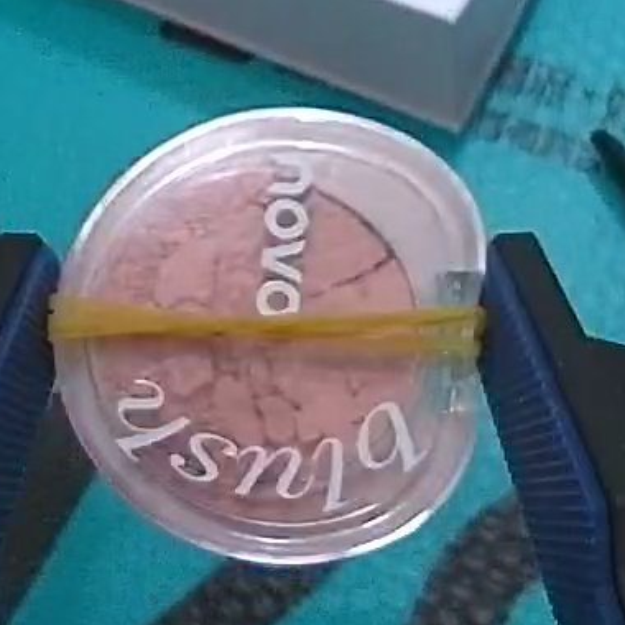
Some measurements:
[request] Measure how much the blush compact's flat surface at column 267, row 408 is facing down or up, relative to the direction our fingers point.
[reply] up by 45 degrees
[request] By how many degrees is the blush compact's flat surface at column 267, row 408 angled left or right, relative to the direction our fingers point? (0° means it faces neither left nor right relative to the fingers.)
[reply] left by 3 degrees
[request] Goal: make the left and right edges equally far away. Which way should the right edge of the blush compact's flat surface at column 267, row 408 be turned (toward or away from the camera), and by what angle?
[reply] turn it away from the camera by 2 degrees
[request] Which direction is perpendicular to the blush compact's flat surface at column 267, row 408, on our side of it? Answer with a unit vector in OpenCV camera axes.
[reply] [0.01, -0.20, -0.98]
